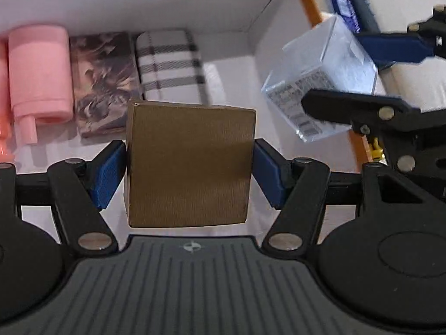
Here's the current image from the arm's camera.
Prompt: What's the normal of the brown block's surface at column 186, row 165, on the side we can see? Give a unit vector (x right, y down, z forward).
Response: [0.25, 0.27, -0.93]

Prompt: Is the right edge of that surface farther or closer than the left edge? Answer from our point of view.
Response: Farther

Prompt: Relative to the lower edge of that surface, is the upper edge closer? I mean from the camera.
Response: Yes

